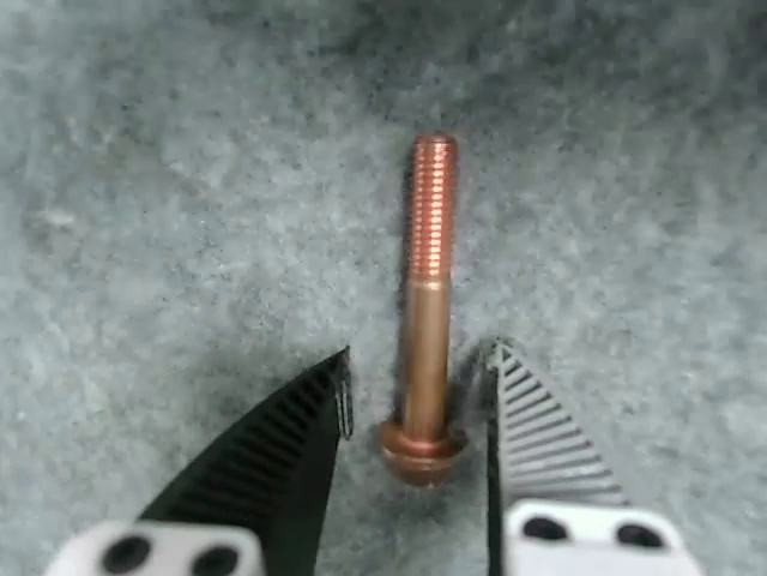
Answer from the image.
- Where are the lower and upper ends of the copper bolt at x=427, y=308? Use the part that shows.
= x=418, y=485 and x=436, y=134
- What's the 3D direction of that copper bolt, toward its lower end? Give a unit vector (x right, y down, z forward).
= x=-0.03, y=0.97, z=0.22
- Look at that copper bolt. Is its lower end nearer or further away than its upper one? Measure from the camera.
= further away
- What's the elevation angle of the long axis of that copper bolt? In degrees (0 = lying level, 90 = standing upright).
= 3 degrees
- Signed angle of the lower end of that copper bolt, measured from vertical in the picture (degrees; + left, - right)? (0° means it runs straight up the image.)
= 3
